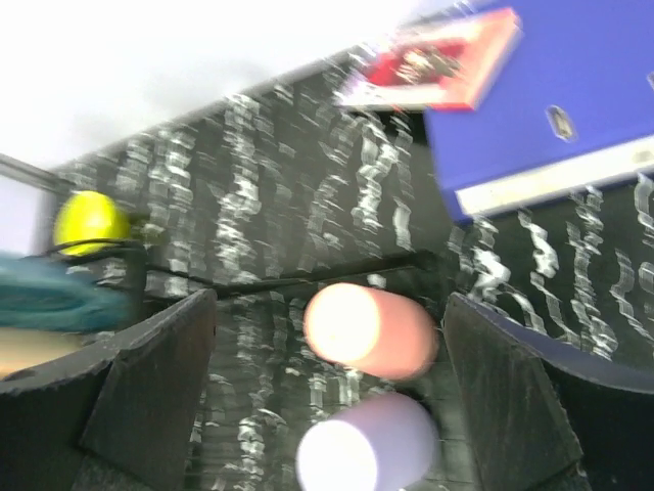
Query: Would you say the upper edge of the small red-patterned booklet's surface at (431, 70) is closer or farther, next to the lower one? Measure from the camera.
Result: farther
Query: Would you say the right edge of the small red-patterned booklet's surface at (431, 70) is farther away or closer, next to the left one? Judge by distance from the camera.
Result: closer
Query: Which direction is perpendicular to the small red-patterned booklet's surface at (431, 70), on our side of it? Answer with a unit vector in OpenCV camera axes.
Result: (-0.56, -0.46, -0.68)
